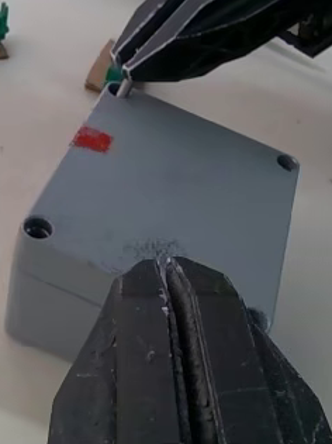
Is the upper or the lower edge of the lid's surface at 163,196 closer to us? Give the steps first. Normal (right, down, forward): x=0.28, y=-0.60, z=-0.75
Result: The lower edge
